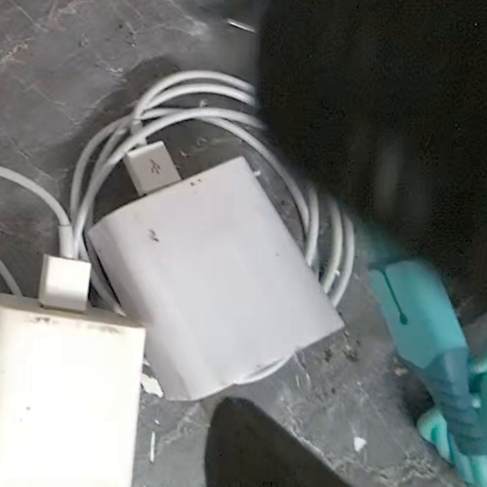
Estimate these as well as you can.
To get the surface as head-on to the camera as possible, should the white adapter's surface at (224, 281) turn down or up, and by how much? Turn it down by 9 deg
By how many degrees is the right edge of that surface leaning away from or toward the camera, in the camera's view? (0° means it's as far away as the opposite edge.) Away by 26 deg
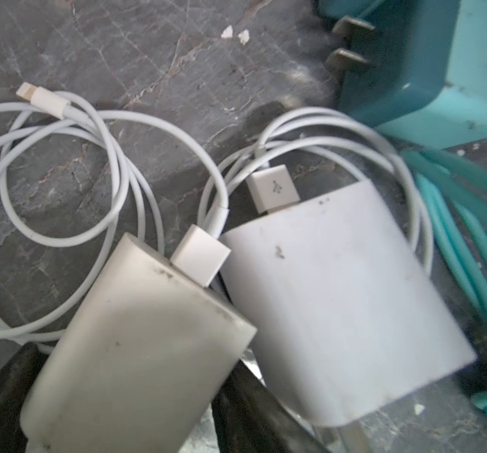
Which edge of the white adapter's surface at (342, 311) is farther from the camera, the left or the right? Right
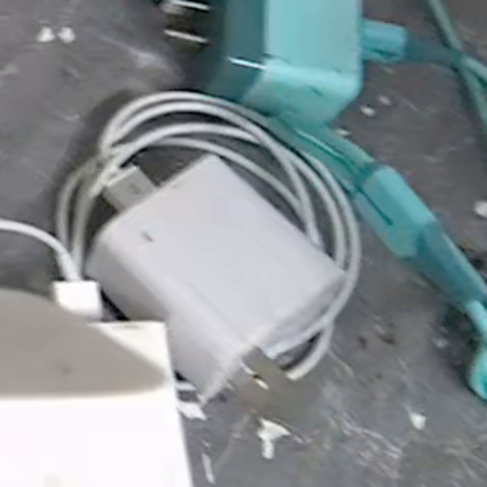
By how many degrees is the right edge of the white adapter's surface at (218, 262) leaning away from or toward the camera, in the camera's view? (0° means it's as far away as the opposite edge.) Away by 20 deg
